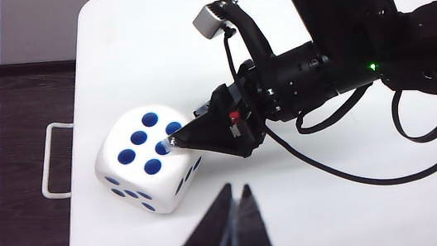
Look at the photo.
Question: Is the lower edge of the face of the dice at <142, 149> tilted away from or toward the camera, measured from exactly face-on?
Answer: Toward.

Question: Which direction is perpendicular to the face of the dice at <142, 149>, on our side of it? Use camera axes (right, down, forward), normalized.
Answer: [0.05, -0.45, -0.89]

